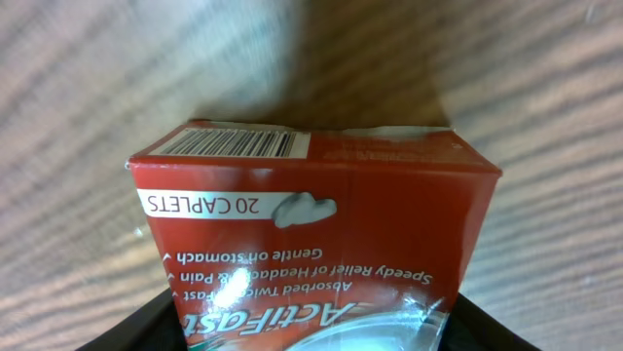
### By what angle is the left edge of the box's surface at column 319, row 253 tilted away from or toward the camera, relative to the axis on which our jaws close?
Toward the camera by 1°.

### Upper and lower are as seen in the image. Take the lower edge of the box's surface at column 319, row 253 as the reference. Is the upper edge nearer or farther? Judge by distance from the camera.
Nearer.

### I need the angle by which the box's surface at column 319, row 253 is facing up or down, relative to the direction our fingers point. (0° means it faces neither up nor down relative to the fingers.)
0°.

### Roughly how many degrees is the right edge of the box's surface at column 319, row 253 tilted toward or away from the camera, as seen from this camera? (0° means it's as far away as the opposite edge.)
Away from the camera by 3°.

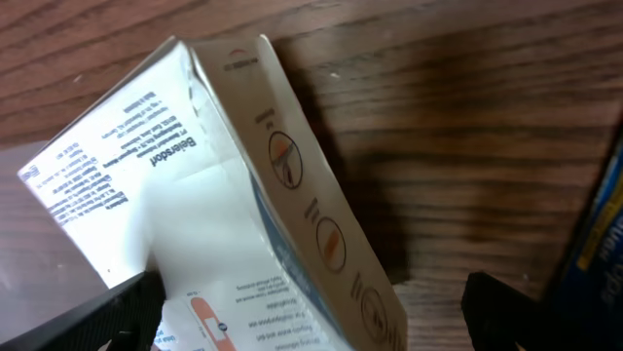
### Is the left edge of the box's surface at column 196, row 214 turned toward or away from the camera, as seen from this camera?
Away from the camera.

